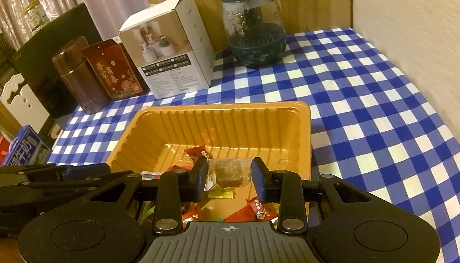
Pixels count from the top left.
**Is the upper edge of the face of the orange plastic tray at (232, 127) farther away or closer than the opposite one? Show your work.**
Normal (right, down, forward): x=-0.29, y=0.59, z=-0.75
Result: closer

